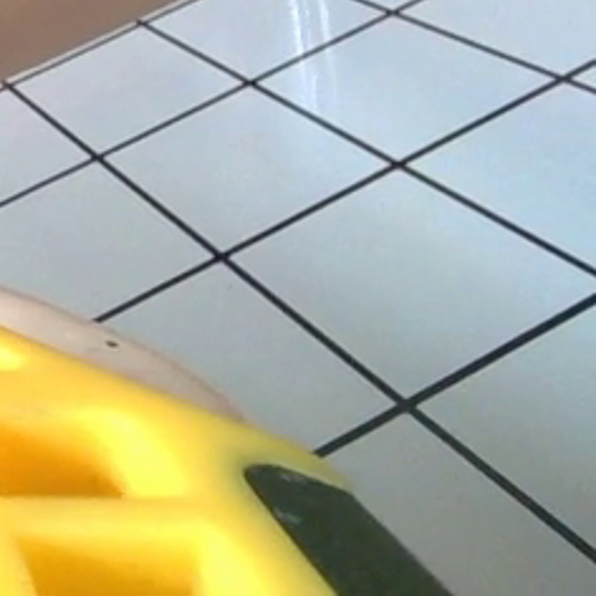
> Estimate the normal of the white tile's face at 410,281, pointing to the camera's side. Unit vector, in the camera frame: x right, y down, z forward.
[-0.04, -0.72, -0.70]
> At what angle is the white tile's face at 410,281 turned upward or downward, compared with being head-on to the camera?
47 degrees up
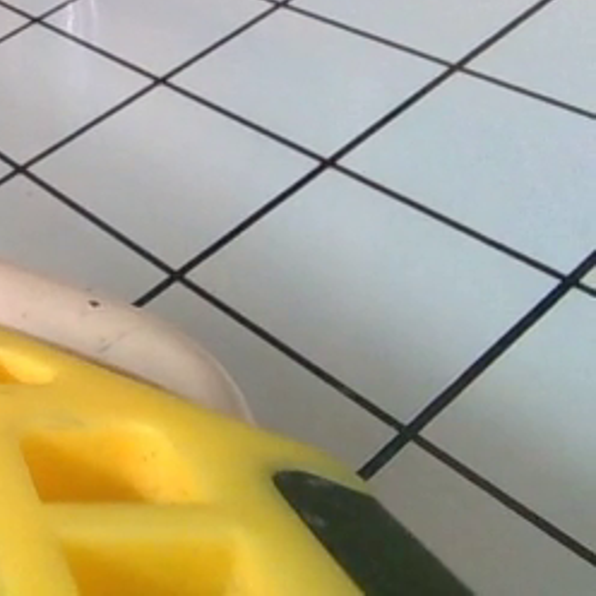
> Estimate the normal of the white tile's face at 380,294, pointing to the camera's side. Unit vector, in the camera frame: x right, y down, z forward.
[0.07, -0.68, -0.73]
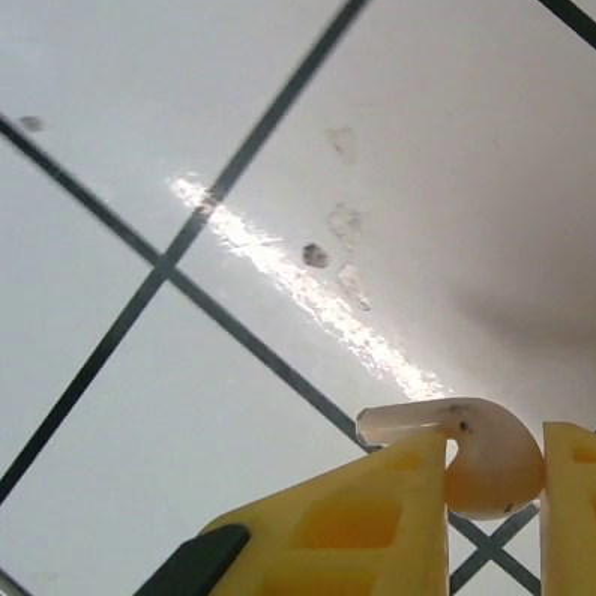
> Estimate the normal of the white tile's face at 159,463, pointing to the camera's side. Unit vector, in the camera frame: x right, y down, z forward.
[-0.41, 0.24, -0.88]
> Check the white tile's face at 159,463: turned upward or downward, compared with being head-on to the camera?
down
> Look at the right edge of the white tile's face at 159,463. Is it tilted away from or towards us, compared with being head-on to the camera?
towards
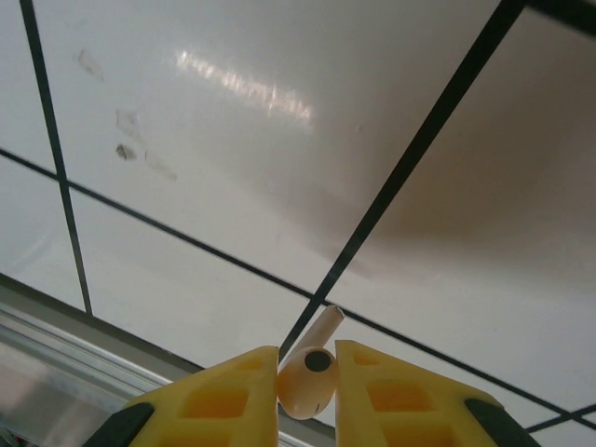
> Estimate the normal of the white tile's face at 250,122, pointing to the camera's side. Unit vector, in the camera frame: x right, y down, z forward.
[-0.29, 0.63, -0.72]
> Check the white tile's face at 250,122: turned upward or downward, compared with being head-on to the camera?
down
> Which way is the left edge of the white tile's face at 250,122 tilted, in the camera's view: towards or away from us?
away
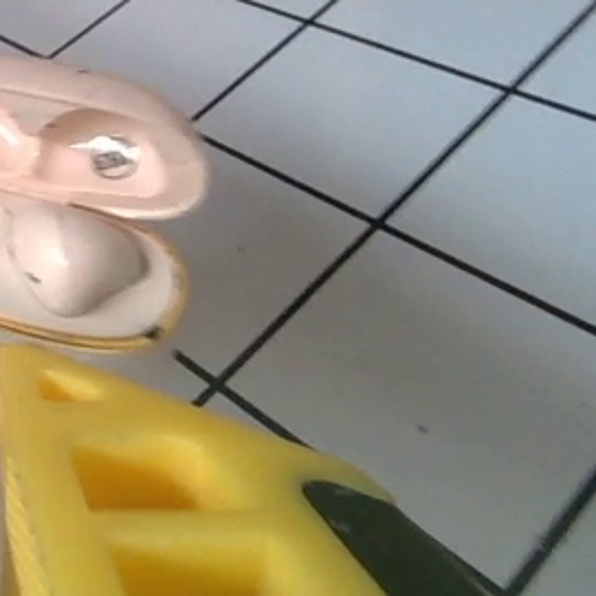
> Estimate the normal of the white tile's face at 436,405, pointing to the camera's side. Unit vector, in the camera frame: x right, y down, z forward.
[0.00, -0.60, -0.80]
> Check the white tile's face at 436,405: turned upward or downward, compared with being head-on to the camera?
up
